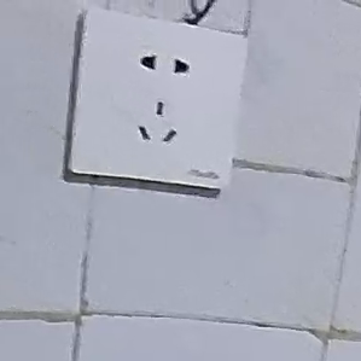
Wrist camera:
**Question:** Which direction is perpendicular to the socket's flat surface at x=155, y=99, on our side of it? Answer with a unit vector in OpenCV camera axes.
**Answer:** x=0.35, y=0.09, z=-0.93

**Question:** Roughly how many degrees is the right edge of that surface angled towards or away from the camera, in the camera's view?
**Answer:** 19 degrees away

